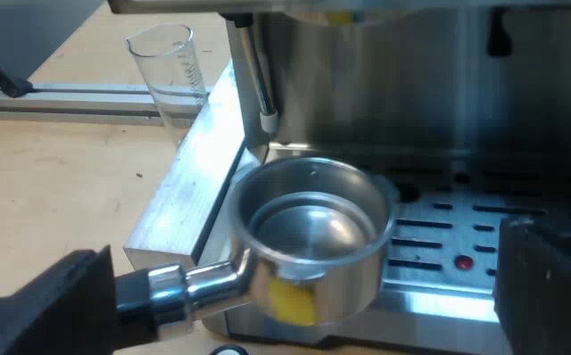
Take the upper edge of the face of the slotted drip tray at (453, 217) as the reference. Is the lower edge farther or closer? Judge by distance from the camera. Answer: Closer
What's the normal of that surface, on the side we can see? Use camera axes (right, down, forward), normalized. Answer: [-0.15, -0.71, -0.69]
